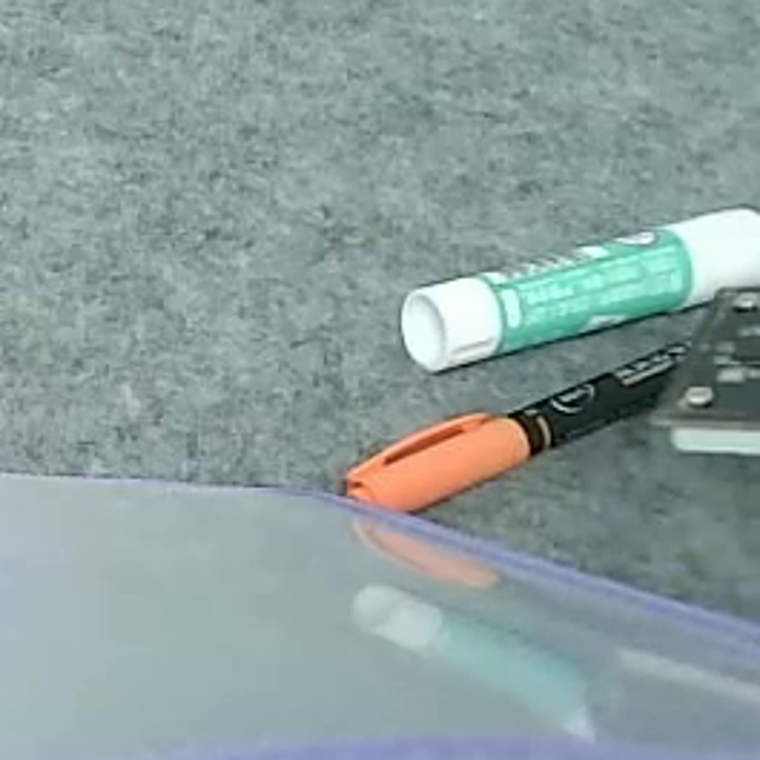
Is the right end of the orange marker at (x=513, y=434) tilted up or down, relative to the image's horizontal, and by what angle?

up by 21 deg

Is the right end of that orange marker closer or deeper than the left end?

deeper

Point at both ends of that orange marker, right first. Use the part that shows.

(x=695, y=363) and (x=348, y=498)

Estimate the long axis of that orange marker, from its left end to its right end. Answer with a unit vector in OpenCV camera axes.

x=0.81, y=-0.31, z=0.49

